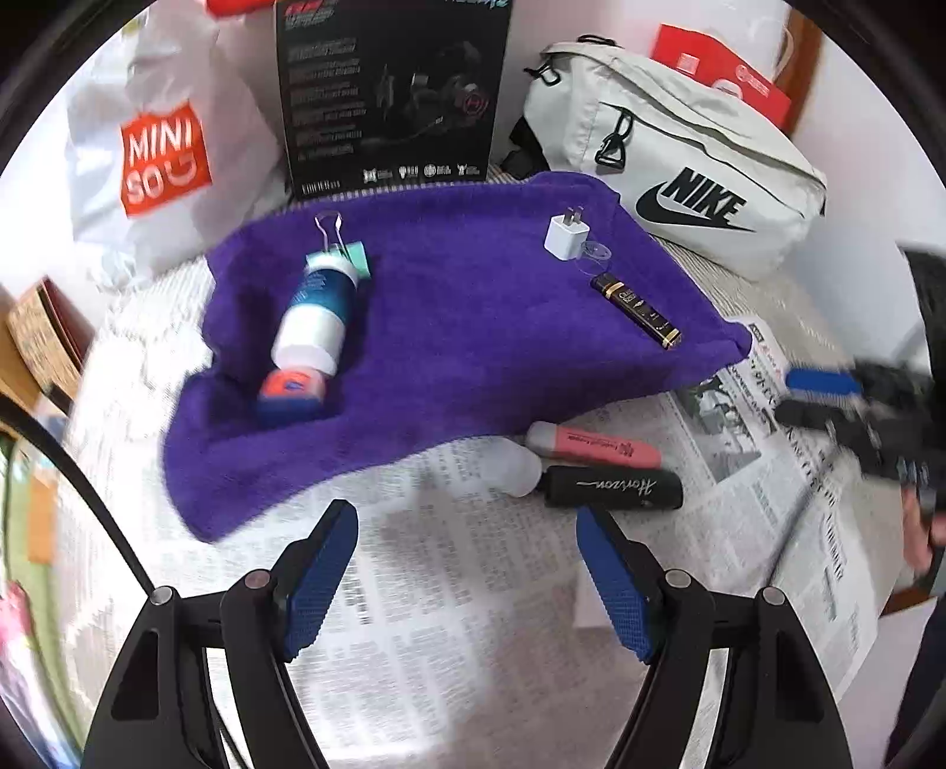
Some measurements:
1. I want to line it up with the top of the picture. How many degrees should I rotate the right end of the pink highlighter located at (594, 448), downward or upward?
Turn it 9° upward.
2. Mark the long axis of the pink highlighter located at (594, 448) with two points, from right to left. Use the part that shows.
(661, 459) and (526, 436)
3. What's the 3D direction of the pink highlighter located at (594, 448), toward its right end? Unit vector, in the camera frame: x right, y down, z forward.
x=0.98, y=0.17, z=0.01
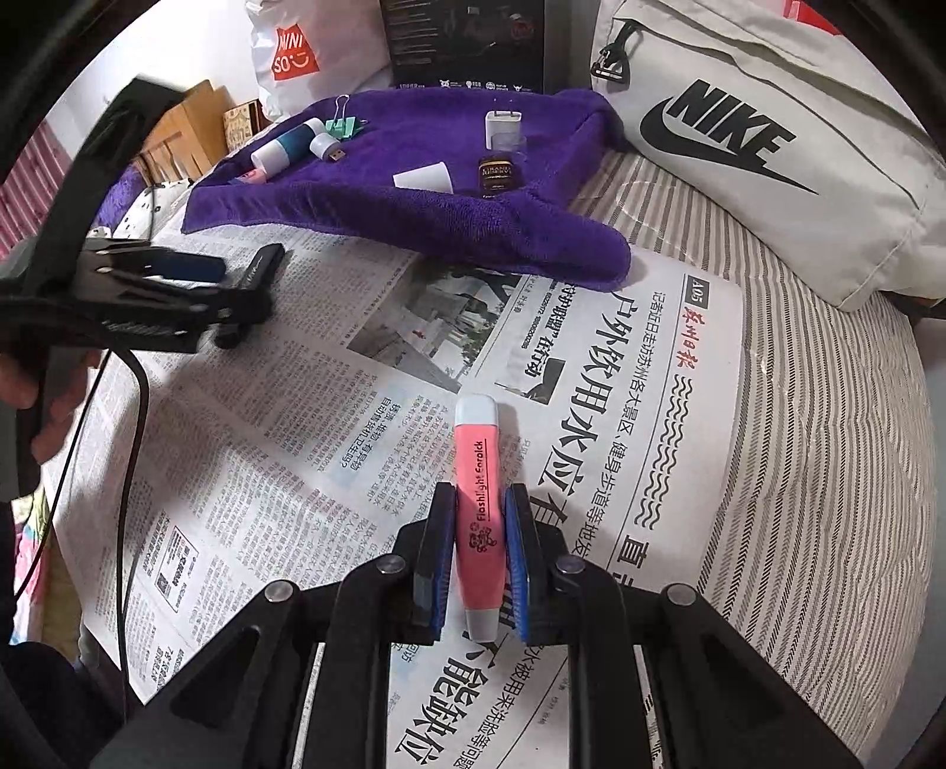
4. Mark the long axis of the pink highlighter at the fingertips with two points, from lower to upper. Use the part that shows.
(483, 642) and (476, 394)
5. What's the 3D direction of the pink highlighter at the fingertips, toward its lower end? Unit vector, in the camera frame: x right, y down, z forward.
x=0.02, y=0.88, z=-0.47
